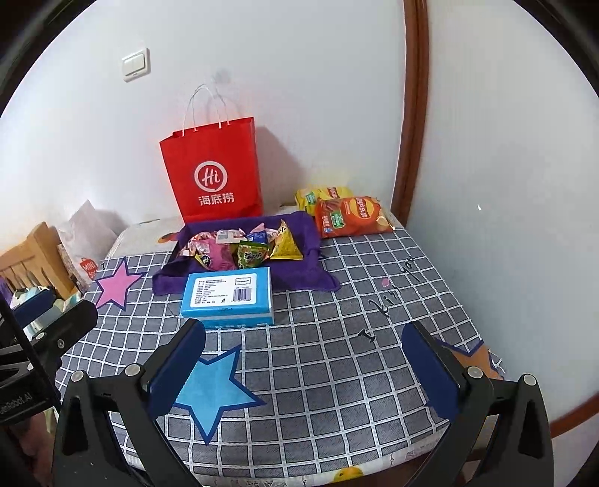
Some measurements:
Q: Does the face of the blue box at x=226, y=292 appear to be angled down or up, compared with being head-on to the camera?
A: up
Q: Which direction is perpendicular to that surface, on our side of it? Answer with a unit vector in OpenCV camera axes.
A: [-0.02, -0.75, -0.66]
